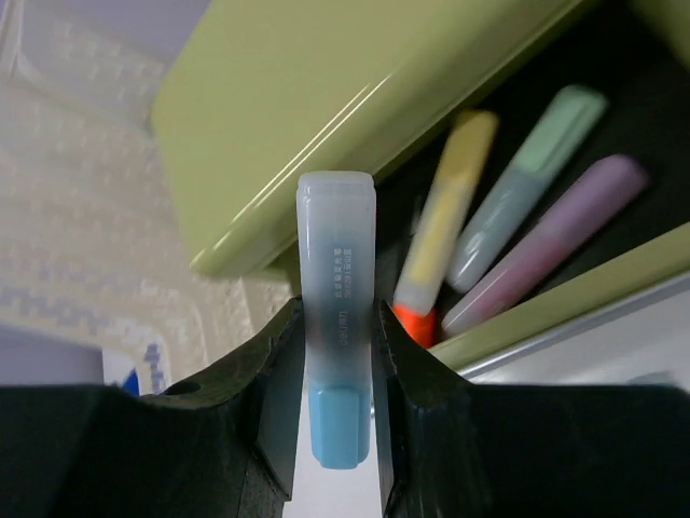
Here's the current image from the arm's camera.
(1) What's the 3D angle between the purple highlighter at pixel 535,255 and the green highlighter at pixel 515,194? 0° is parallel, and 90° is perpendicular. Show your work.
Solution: Ends: left 448,335; right 636,162
Axis, right to left (right, down, forward): (-0.61, 0.70, 0.37)
Other ends: upper 591,88; lower 449,285
Other axis, lower to upper: (0.46, -0.79, -0.40)
Result: 10°
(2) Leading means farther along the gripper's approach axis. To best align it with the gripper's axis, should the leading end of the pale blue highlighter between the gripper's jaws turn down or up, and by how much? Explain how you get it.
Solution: Ends: upper 337,171; lower 339,469
Axis, lower to upper (right, down, forward): (0.00, -0.93, -0.37)
Fingers: (0.02, -0.77, 0.64)
Result: turn it 61° down
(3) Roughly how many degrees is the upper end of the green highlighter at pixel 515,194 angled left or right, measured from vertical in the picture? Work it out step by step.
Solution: Ends: upper 591,88; lower 449,285
Result: 36° right
